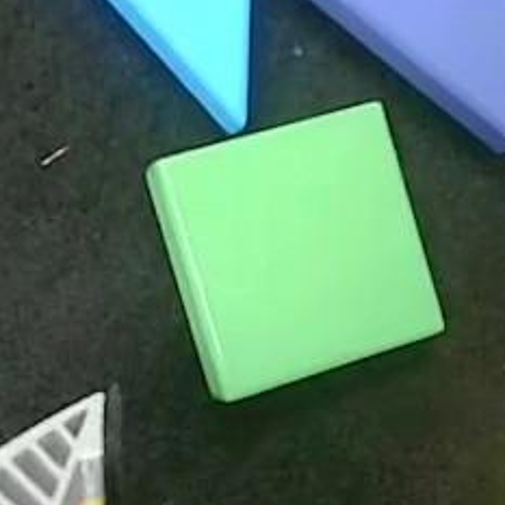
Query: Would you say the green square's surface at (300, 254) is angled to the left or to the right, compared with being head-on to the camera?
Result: Right.
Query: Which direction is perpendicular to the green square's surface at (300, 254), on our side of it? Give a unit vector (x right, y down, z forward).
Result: (0.24, -0.03, -0.97)
